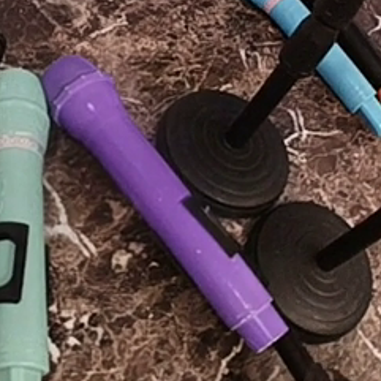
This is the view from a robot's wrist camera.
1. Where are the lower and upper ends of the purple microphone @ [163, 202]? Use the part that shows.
[272, 342] and [53, 63]
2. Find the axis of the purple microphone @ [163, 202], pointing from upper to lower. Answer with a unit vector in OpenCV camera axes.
(0.62, 0.76, -0.23)
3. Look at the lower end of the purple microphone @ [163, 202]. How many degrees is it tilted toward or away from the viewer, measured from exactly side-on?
toward by 15°
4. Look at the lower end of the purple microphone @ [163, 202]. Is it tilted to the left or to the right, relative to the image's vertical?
right
